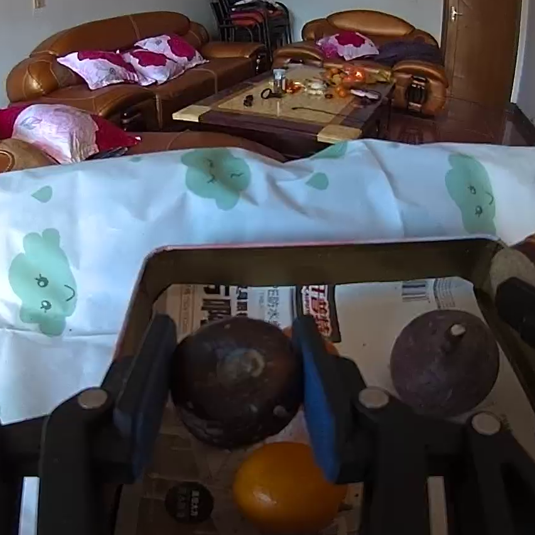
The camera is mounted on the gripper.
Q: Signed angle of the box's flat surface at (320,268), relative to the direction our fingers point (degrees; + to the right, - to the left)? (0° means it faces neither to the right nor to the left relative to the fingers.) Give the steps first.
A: Normal (right, down, forward): (0.07, 0.74, -0.67)
Fingers: (-0.10, -0.36, 0.93)
Result: 0
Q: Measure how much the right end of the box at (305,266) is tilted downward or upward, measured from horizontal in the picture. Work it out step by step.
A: Ends: right (503,255); left (105,269)
Result: 2 degrees up
